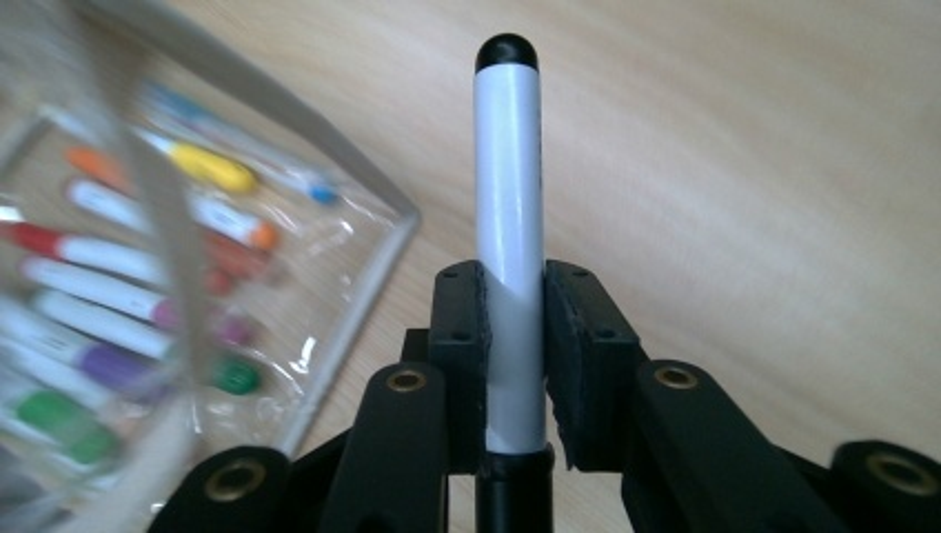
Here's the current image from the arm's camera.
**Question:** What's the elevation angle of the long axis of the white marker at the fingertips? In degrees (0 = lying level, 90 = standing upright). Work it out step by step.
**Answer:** Ends: upper (509,35); lower (518,454)
Axis, lower to upper (right, down, forward): (-0.01, -1.00, 0.09)
Up: (-0.09, -0.22, -0.97)
Result: 8°

